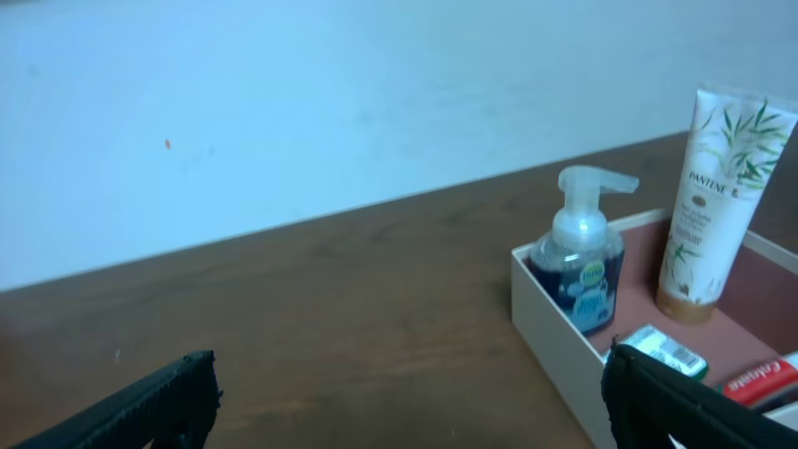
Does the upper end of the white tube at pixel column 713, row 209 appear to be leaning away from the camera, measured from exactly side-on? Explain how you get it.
Ends: upper column 756, row 87; lower column 675, row 319
Axis, lower to upper (right, down, forward): x=-0.09, y=-0.86, z=-0.50
Result: No
